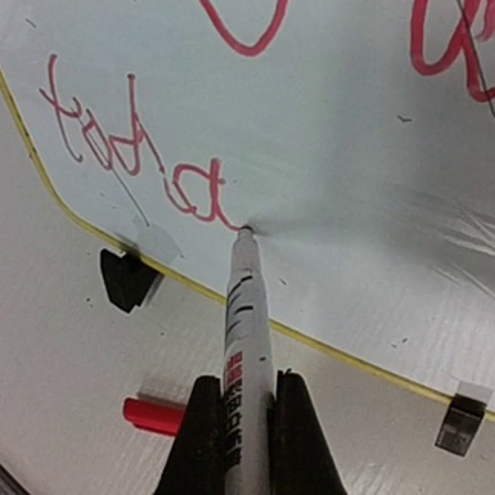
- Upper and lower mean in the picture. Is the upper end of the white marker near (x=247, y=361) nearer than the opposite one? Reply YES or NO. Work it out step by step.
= Ends: upper (x=245, y=227); lower (x=248, y=494)
Axis, lower to upper (right, down, forward): x=-0.01, y=-0.45, z=0.89
Result: NO
